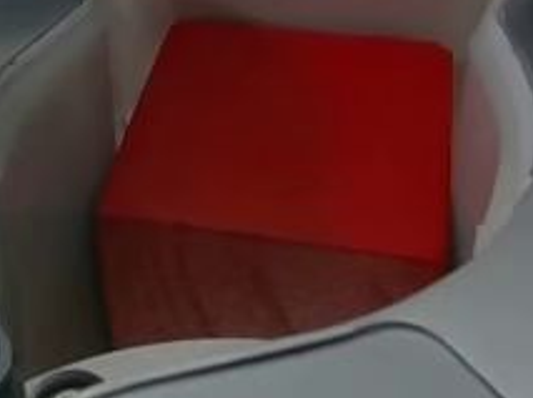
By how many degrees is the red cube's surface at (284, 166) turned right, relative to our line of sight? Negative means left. -1
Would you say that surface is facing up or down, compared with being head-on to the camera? Up
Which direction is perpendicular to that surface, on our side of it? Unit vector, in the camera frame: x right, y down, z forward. [-0.02, -0.66, -0.75]
